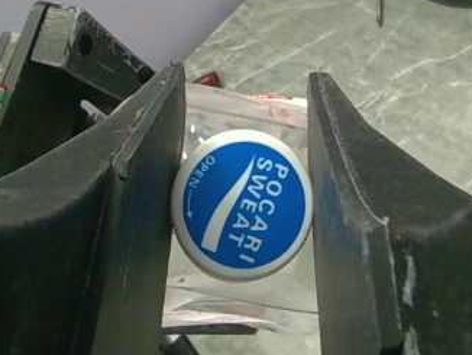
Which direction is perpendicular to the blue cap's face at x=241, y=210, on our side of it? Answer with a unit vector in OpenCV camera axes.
x=-0.01, y=-0.03, z=-1.00
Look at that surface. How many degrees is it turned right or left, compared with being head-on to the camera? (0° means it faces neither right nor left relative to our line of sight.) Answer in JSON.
{"direction": "none", "degrees": 0}
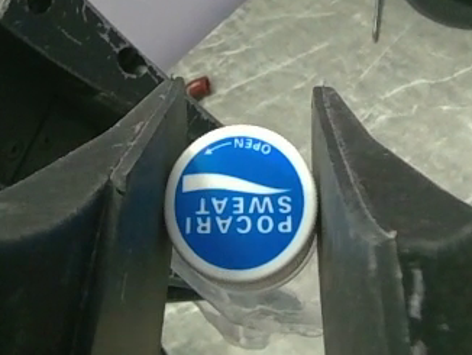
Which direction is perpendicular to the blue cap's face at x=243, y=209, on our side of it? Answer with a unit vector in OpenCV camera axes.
x=-0.11, y=-0.13, z=-0.99
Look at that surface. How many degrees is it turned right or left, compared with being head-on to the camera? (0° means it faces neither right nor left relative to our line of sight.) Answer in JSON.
{"direction": "left", "degrees": 6}
